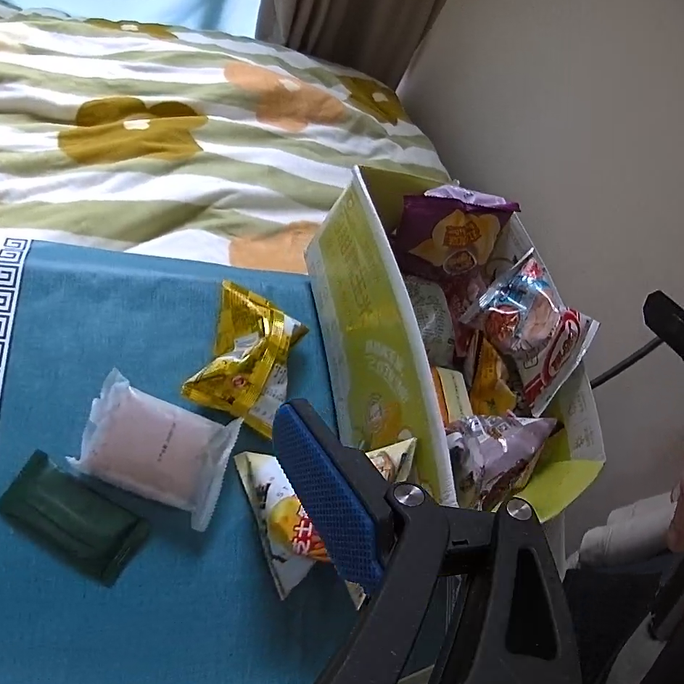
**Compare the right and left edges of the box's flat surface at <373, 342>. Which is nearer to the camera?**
right

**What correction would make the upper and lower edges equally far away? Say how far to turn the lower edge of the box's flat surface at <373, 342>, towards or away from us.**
turn it 1° away from us

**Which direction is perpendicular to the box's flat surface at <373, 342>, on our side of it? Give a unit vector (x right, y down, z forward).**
[-0.87, -0.02, -0.48]

